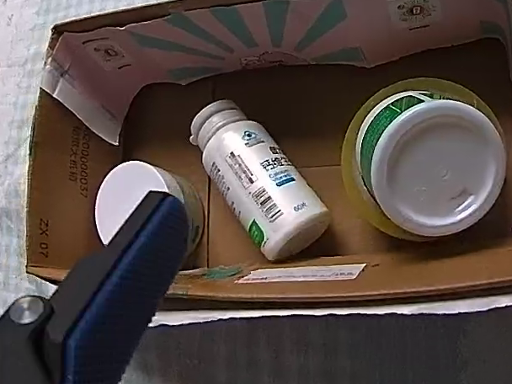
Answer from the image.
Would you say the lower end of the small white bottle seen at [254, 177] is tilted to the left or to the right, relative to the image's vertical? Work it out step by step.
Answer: Ends: lower [307, 246]; upper [204, 107]
Result: Right
